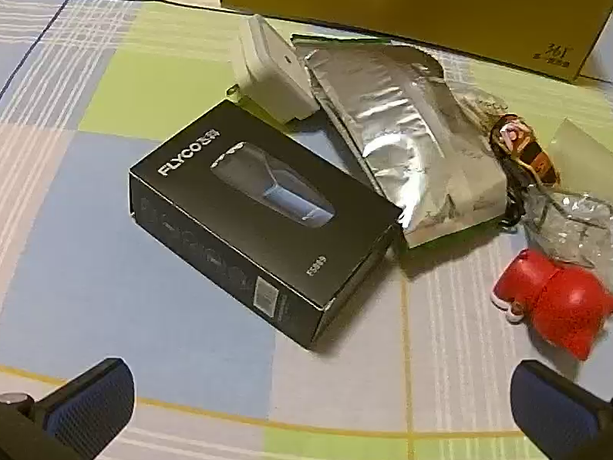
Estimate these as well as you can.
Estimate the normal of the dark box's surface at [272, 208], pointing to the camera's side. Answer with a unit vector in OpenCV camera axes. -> x=0.14, y=-0.59, z=-0.80
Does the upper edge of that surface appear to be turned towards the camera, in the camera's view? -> no
